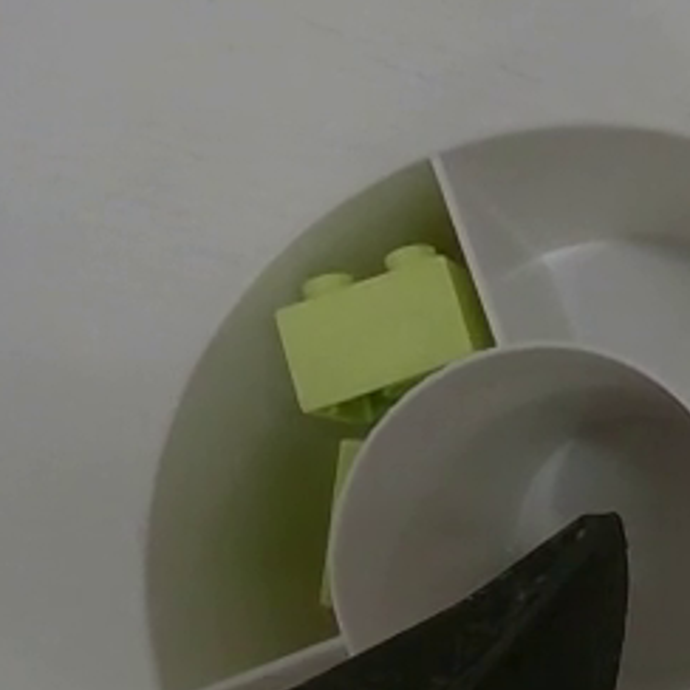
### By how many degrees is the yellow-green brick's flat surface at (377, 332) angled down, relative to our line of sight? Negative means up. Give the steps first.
Normal (right, down, forward): [-0.39, -0.15, -0.91]
Result: -10

